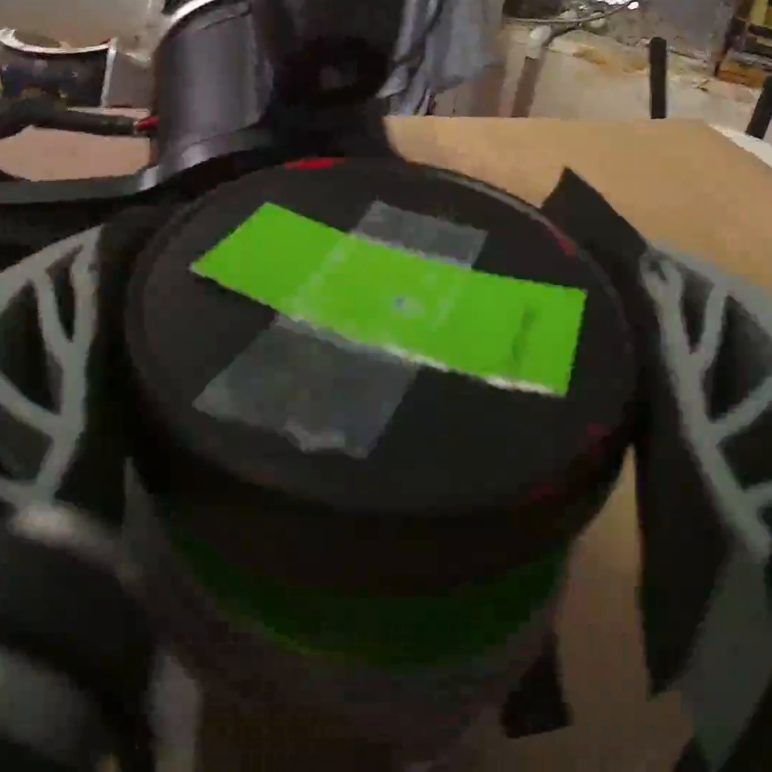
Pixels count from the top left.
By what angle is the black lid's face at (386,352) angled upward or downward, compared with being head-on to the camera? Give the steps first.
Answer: Normal (right, down, forward): [0.07, -0.64, -0.76]
Result: upward by 43°
